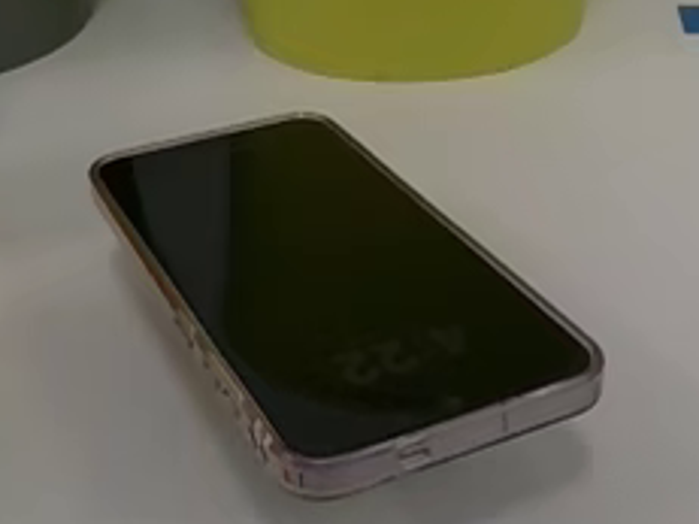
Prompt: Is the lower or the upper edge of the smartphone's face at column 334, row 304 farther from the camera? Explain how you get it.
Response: Normal (right, down, forward): x=-0.05, y=-0.84, z=-0.53
Result: The upper edge

